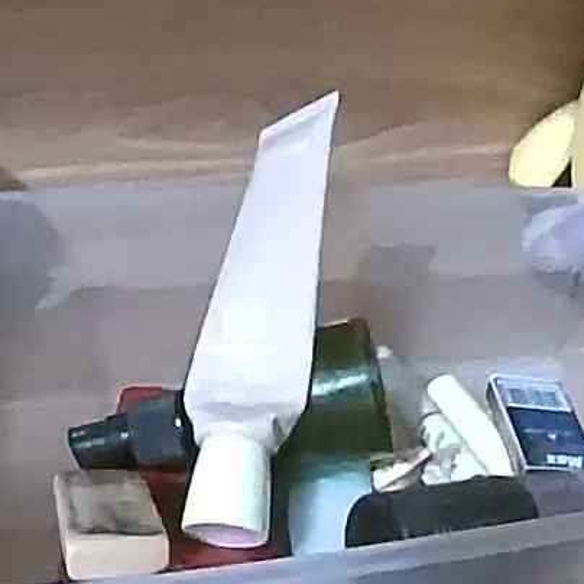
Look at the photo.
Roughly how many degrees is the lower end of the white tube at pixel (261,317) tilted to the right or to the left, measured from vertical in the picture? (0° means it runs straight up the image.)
11 deg to the left
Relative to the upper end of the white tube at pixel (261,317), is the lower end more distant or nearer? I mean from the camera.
nearer
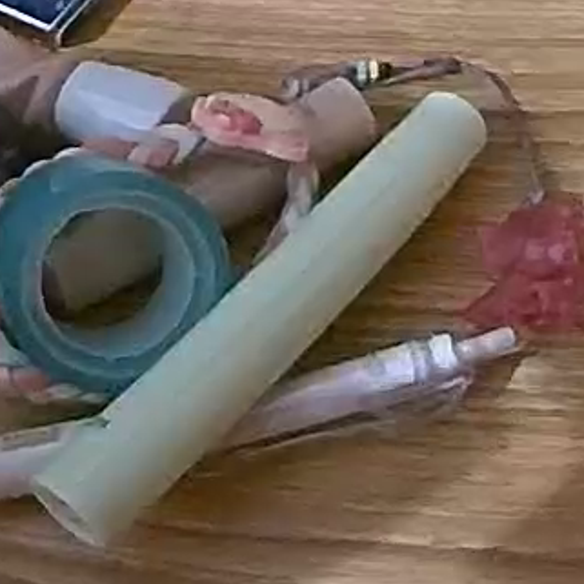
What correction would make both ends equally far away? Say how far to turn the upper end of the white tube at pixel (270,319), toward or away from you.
turn it 29 deg toward me
